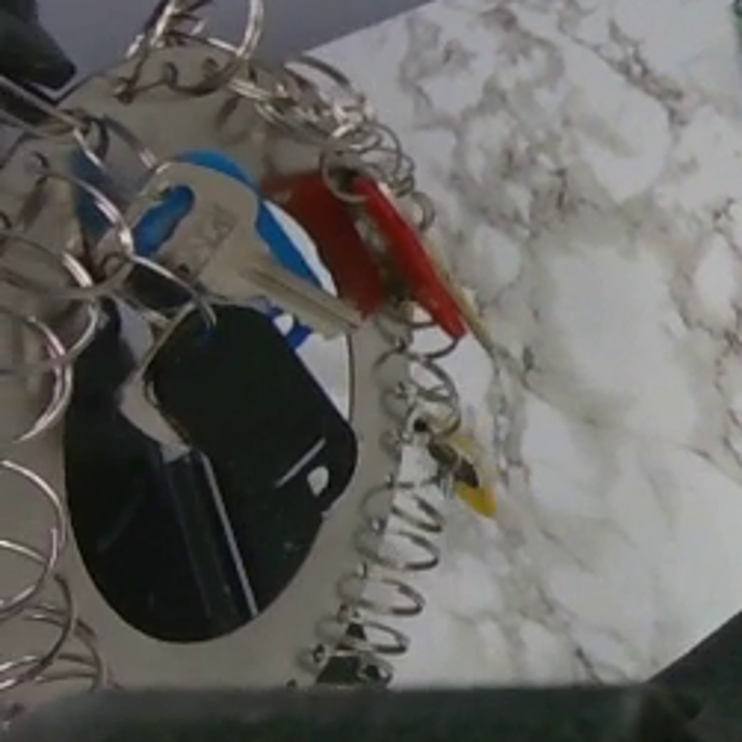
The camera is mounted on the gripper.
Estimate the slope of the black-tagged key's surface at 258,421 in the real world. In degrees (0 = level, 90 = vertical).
72 degrees

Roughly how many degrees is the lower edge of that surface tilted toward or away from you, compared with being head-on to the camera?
2 degrees toward

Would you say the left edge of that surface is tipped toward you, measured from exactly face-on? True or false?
true

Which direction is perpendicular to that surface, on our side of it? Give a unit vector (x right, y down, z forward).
[0.66, -0.05, -0.75]

